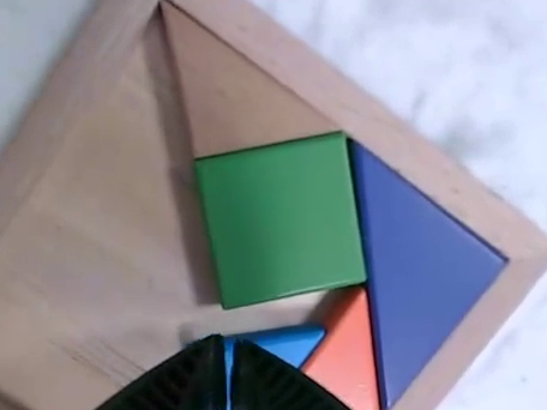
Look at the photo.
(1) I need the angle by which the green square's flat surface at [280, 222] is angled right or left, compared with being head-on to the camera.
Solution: 6° right
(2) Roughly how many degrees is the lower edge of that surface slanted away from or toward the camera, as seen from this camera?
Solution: 3° away from the camera
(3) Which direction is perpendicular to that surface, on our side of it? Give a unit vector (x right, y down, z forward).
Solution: x=0.10, y=0.02, z=-0.99
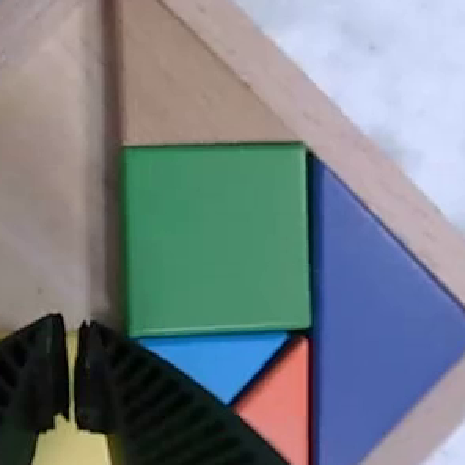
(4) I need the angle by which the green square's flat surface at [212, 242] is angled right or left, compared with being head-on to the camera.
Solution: 14° right
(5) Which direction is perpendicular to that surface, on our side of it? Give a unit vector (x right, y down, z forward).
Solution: x=0.27, y=-0.03, z=-0.96
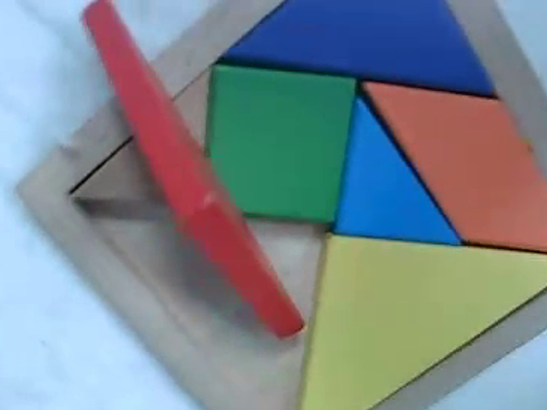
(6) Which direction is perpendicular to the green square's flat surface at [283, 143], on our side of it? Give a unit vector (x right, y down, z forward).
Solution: x=0.09, y=0.12, z=-0.99
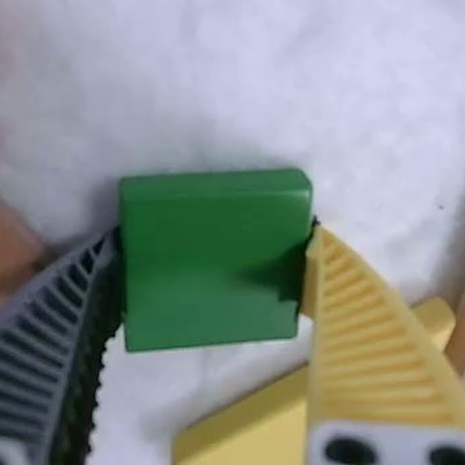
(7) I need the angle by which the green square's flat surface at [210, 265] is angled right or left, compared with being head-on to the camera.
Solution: 9° right
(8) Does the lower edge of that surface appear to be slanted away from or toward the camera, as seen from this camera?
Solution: away from the camera
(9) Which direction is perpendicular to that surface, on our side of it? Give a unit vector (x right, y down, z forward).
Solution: x=0.16, y=0.53, z=-0.84
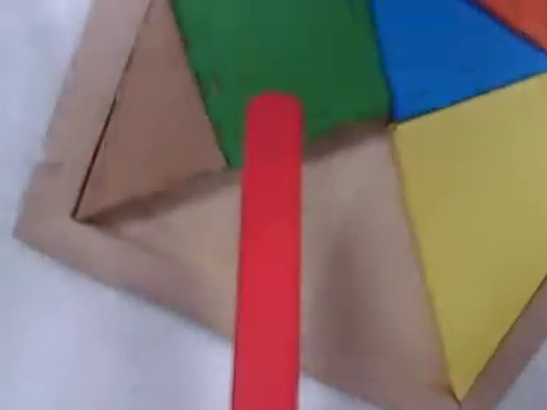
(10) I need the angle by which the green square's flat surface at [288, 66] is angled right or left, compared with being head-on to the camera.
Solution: 3° right
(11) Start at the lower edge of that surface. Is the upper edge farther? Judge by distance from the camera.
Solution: no
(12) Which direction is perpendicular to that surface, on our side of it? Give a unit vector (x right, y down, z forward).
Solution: x=0.03, y=0.34, z=-0.94
